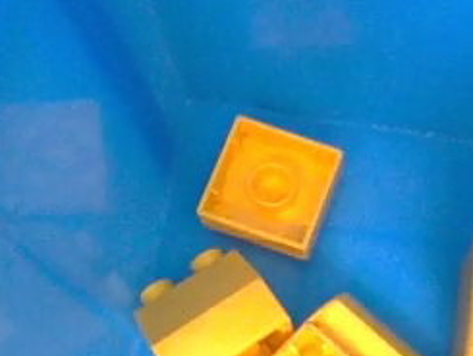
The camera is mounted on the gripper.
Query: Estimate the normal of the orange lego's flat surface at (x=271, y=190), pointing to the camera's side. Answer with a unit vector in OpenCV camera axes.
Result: [-0.15, -0.42, -0.90]
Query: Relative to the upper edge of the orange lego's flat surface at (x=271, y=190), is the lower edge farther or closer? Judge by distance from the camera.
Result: closer
